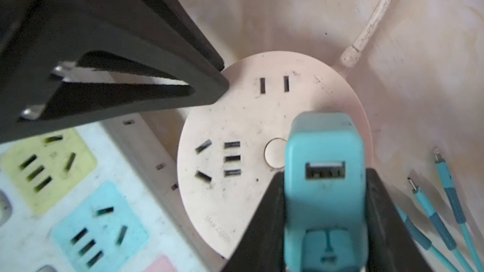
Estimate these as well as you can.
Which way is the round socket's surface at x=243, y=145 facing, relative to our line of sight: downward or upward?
down
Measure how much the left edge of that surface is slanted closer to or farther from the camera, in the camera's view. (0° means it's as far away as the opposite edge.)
farther by 13 deg
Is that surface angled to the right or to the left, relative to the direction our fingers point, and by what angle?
right by 4 deg
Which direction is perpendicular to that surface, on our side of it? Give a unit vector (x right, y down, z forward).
x=-0.24, y=0.17, z=-0.96
